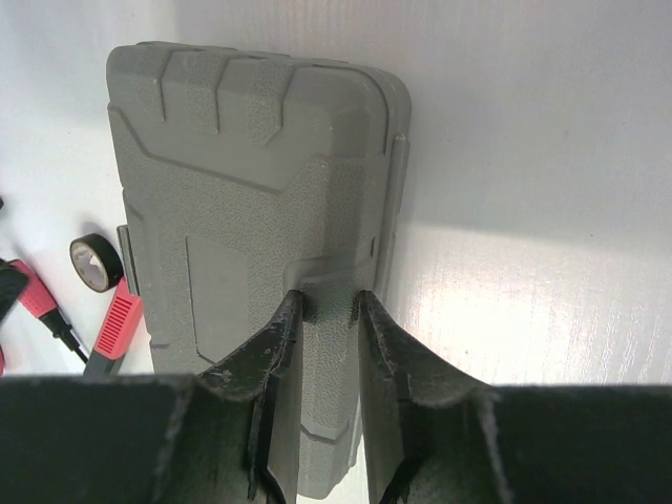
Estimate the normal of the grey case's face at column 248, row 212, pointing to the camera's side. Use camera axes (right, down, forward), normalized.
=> x=-0.48, y=0.39, z=-0.79
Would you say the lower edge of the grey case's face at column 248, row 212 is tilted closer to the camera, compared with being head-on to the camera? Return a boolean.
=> False
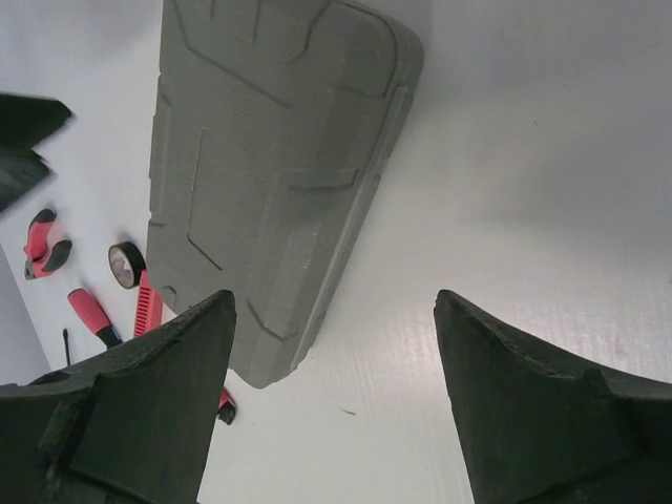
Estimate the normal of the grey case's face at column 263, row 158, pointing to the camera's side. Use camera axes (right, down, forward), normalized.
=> x=-0.57, y=0.29, z=-0.77
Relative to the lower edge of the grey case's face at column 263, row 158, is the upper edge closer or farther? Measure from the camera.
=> Closer.
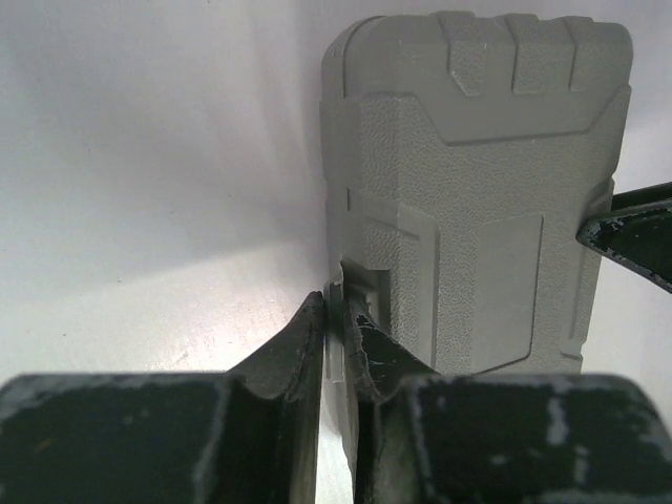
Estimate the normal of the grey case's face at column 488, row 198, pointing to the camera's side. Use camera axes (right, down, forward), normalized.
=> x=0.33, y=0.31, z=-0.89
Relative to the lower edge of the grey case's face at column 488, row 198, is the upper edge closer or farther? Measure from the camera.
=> Closer.
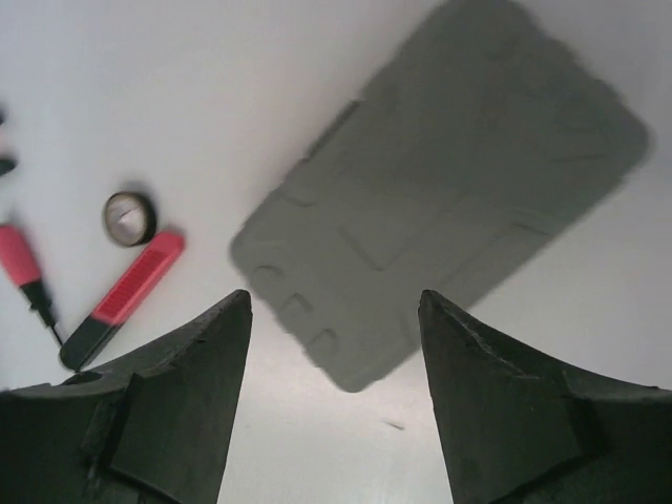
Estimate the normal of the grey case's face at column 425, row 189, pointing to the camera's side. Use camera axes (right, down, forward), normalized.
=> x=-0.30, y=0.12, z=-0.95
